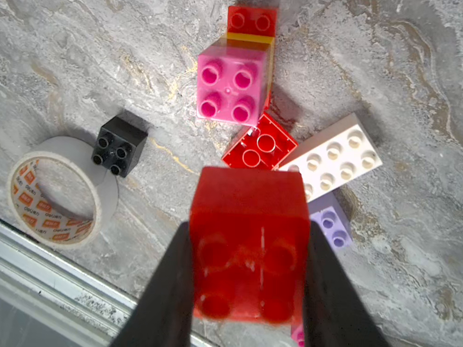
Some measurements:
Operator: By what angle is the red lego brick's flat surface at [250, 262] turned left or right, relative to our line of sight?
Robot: 4 degrees left
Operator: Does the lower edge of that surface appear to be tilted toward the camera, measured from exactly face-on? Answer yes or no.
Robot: no
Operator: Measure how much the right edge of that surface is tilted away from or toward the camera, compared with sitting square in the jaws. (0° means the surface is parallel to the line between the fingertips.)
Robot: 3 degrees toward
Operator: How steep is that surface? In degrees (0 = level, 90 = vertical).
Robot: 13 degrees
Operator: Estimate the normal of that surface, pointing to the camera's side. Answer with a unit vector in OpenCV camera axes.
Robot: (-0.11, 0.37, -0.92)
